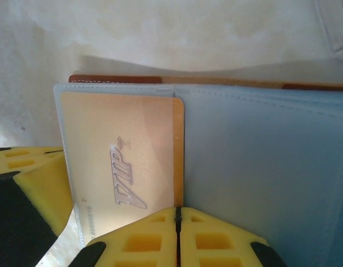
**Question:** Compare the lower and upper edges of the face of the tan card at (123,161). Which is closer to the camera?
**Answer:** The upper edge.

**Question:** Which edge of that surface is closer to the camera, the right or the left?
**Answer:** The right edge.

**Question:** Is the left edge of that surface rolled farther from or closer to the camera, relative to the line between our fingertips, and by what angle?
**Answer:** Farther from the camera by 19°.

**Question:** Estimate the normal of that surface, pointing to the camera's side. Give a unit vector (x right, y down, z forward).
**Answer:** [-0.35, 0.28, -0.89]

